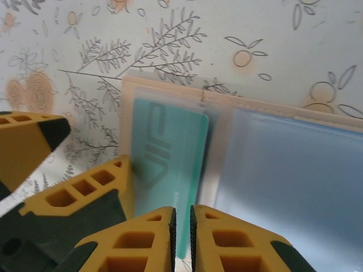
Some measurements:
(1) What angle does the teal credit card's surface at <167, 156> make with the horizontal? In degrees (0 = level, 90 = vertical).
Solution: 1 deg.
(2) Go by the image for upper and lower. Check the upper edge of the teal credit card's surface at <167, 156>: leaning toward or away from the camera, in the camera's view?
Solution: Toward.
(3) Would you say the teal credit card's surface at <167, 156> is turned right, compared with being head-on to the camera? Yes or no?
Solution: No.
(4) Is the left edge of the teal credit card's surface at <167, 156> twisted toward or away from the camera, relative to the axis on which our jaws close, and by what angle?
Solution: 30 deg away.
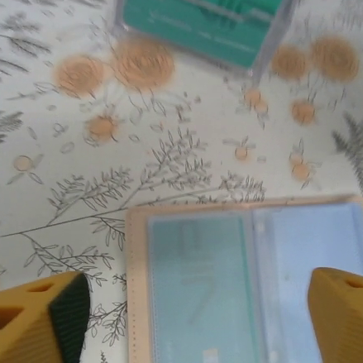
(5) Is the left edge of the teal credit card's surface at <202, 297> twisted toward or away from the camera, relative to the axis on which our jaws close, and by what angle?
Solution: 13 deg toward.
